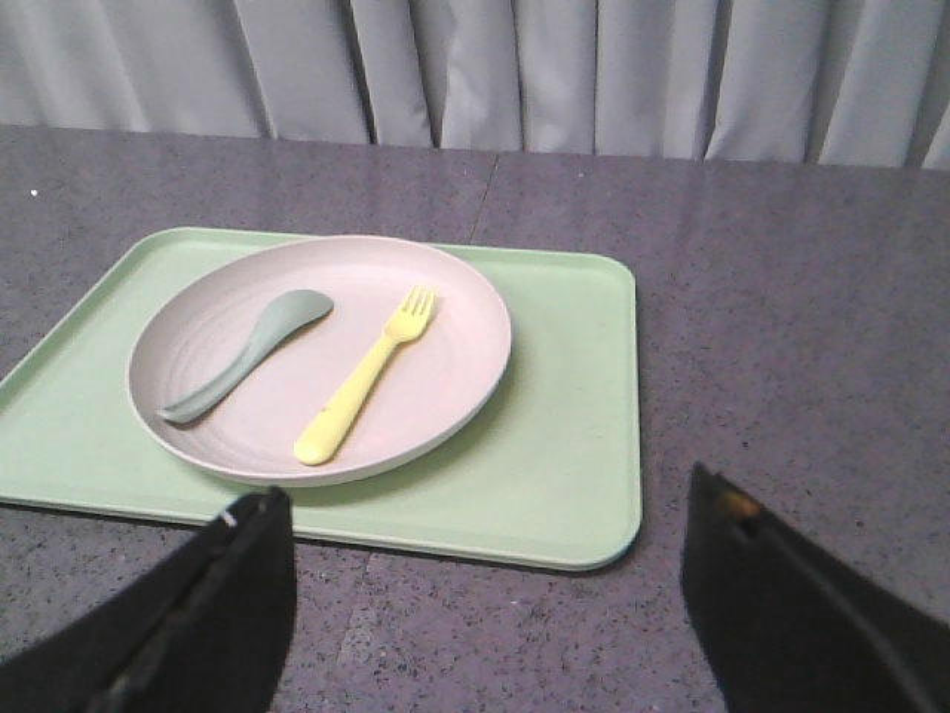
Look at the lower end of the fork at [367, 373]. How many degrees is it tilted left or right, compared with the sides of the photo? 36° left.
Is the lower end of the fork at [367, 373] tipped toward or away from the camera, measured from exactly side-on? Toward the camera.
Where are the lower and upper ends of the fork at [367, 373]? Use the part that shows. [302, 462] and [429, 288]
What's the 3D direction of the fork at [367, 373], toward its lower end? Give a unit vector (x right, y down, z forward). [-0.34, 0.60, -0.73]
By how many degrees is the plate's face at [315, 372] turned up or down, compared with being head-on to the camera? 47° up.
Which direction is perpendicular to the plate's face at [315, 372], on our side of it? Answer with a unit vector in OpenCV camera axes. [-0.01, -0.74, -0.68]
